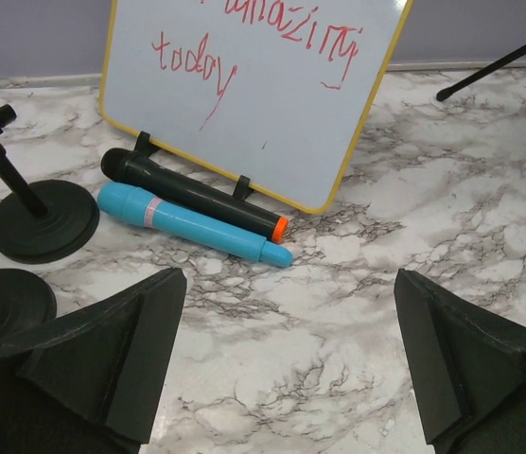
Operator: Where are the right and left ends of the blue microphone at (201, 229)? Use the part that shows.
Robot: (292, 260) and (98, 194)
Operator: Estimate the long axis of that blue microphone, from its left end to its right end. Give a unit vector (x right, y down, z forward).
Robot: [0.94, 0.32, -0.09]
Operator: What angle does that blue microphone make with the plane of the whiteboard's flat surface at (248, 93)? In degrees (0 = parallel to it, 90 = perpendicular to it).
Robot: 11 deg.
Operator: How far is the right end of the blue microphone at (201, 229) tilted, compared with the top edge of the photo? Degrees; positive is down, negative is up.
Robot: 19
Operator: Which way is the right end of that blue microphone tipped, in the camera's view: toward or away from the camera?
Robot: Toward the camera.
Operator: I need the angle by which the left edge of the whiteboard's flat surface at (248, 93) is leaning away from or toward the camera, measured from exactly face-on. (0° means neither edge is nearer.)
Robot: 24 deg away from the camera.
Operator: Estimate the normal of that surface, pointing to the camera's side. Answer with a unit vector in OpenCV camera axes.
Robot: [-0.38, 0.26, -0.89]
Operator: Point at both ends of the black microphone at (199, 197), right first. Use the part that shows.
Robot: (284, 232) and (103, 156)
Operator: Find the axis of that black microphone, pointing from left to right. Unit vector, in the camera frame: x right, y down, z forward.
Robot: [0.91, 0.39, -0.14]
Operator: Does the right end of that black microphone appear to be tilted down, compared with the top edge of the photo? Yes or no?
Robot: Yes.
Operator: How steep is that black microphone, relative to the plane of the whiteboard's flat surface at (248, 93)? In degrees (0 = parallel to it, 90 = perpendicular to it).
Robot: 7 deg.
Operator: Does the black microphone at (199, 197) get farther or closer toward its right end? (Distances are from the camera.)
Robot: Closer.
